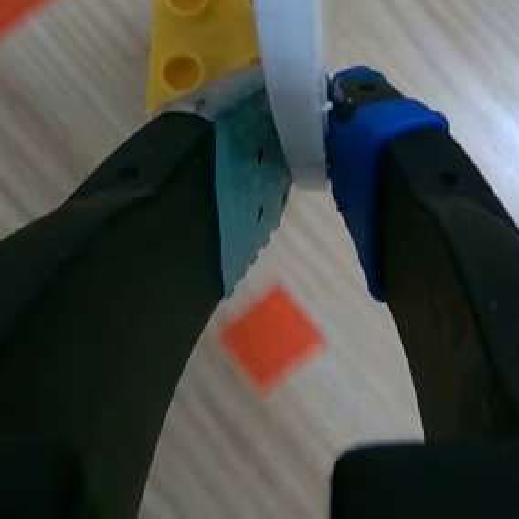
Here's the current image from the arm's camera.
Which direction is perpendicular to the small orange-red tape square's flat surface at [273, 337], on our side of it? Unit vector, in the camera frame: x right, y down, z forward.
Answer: x=-0.07, y=0.03, z=-1.00
